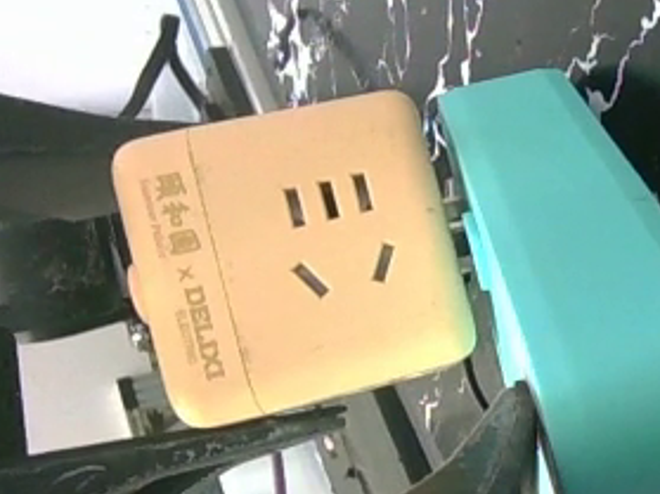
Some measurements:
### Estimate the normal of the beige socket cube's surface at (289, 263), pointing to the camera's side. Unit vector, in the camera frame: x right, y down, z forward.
[-0.13, -0.14, -0.98]

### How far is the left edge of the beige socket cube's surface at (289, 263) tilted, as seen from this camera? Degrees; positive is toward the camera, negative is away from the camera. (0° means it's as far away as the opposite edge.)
-10

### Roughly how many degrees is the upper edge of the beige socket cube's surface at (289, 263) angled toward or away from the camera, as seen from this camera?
7 degrees away.

